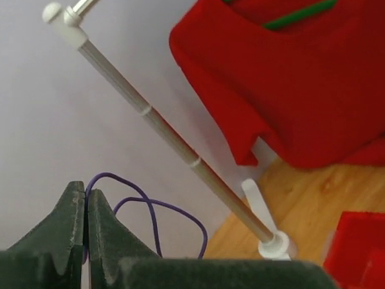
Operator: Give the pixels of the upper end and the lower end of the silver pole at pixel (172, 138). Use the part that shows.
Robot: (82, 44) and (270, 240)
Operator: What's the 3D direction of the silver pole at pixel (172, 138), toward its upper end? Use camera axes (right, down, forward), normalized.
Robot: x=-0.59, y=-0.65, z=-0.49
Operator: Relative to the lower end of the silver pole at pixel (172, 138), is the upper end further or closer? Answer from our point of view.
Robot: Closer
